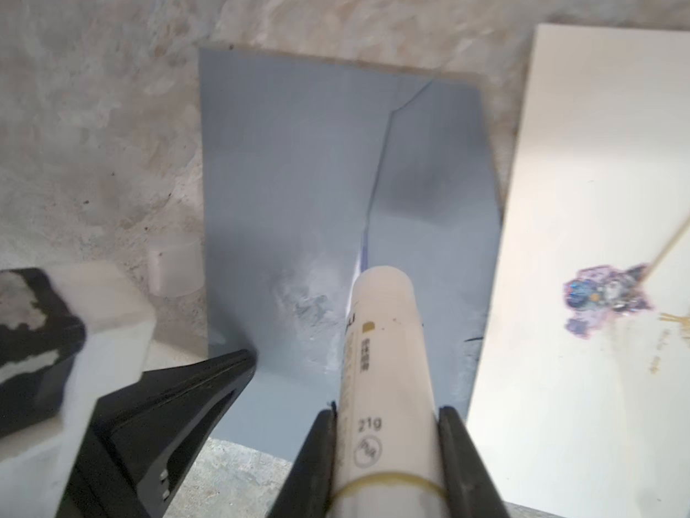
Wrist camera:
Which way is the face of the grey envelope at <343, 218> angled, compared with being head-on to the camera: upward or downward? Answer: down
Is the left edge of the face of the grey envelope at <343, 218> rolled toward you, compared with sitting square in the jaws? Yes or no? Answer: no
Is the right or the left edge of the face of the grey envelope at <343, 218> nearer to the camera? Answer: right
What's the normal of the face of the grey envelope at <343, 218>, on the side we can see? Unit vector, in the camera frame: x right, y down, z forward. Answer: x=-0.30, y=0.36, z=-0.88
